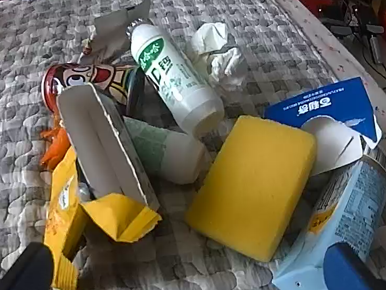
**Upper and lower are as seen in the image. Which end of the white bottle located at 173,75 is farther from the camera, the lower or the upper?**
The upper end

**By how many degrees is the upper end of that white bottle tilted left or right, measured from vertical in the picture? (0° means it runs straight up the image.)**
Left by 35 deg

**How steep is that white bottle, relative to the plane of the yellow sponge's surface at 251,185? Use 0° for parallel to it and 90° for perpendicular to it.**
16 deg

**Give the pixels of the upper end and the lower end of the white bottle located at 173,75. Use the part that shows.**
134,21 and 211,130

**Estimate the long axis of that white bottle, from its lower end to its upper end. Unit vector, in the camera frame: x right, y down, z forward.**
x=-0.52, y=-0.80, z=0.31

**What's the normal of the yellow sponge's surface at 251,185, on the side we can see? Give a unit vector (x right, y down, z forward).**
x=-0.33, y=-0.46, z=-0.83

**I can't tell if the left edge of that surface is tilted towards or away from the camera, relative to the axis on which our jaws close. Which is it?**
Away from the camera

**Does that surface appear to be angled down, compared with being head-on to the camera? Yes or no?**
No

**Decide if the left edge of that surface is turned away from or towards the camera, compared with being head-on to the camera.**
Away from the camera

